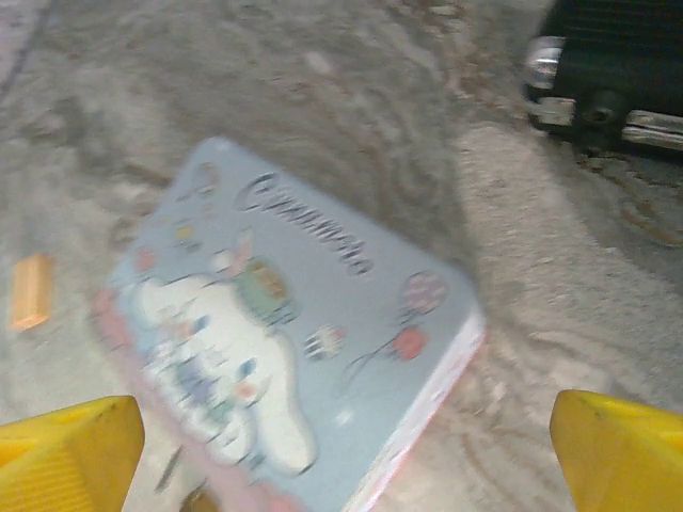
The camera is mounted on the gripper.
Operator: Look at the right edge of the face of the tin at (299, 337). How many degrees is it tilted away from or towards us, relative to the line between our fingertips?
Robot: towards us by 23 degrees
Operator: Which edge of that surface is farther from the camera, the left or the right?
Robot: the left edge
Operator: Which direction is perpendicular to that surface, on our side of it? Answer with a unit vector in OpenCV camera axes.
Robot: [-0.40, -0.27, -0.88]
